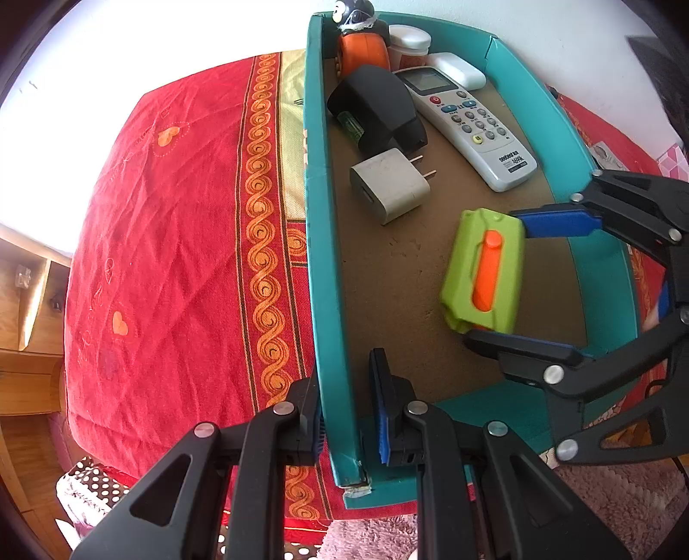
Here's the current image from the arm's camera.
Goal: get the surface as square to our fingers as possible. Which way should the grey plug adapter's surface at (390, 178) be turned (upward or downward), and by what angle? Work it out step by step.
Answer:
Normal (right, down, forward): x=0.00, y=-0.20, z=-0.98
Fingers: x=0.00, y=-0.24, z=0.97
Result: Turn it downward by 25°
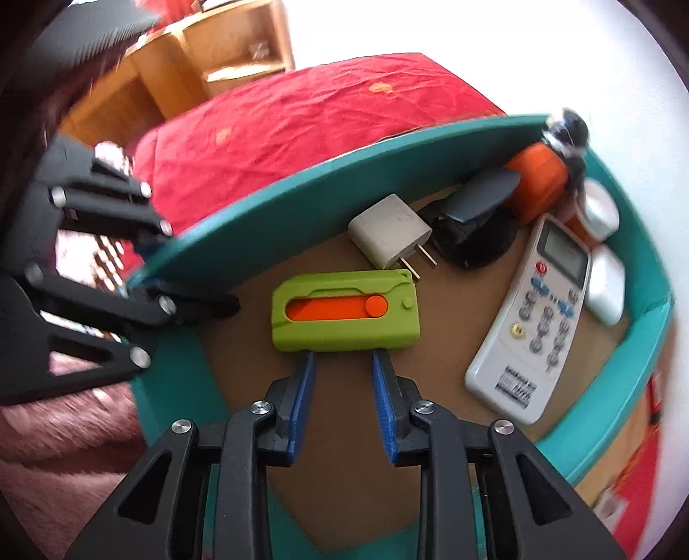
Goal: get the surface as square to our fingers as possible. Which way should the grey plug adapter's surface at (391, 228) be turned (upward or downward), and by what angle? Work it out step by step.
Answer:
Normal (right, down, forward): x=-0.08, y=-0.34, z=-0.94
Fingers: x=0.00, y=-0.23, z=0.97
Result: Turn it downward by 33°
